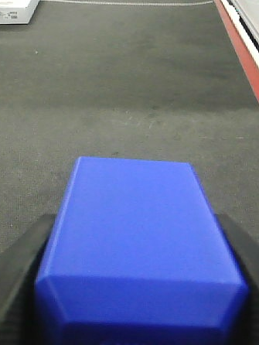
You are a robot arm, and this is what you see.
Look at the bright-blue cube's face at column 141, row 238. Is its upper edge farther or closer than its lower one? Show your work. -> Normal (right, down, forward): (0.08, -0.88, -0.48)
Result: farther
